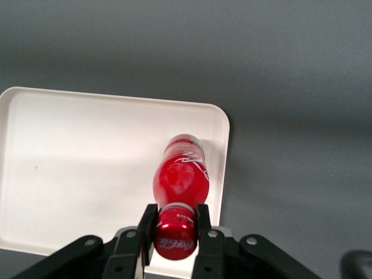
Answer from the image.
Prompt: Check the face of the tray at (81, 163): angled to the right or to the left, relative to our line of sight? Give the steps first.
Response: Normal (right, down, forward): x=-0.10, y=-0.01, z=-1.00
Result: Left

